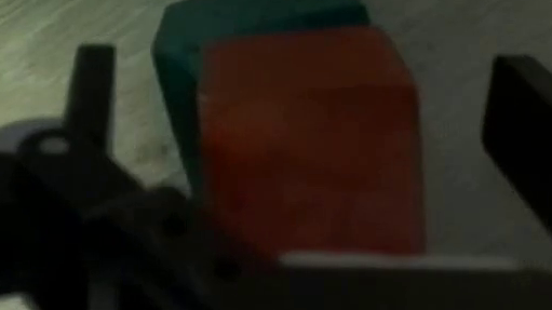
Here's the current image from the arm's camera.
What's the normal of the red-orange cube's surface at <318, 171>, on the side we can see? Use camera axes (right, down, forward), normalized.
(0.08, 0.29, -0.95)

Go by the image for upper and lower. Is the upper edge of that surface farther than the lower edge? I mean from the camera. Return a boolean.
False

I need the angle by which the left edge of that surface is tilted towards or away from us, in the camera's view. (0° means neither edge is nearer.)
8 degrees towards

